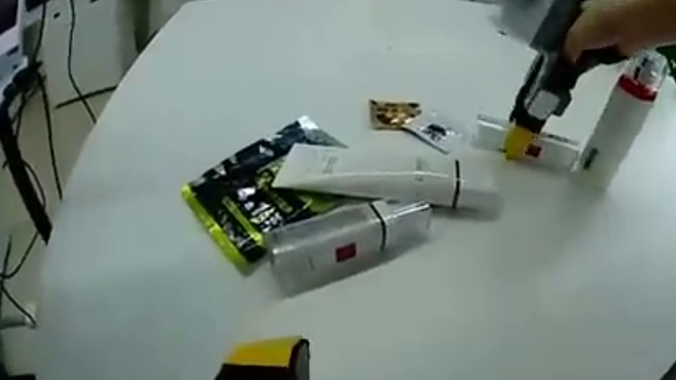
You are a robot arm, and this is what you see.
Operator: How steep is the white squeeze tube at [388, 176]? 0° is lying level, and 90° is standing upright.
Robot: 4°
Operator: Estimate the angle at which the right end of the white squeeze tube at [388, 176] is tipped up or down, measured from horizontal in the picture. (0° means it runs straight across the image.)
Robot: 6° down
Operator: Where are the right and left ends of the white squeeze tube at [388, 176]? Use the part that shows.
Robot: [503, 188] and [275, 164]
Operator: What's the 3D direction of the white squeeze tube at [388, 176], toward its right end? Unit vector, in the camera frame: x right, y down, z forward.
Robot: [0.97, 0.10, -0.23]
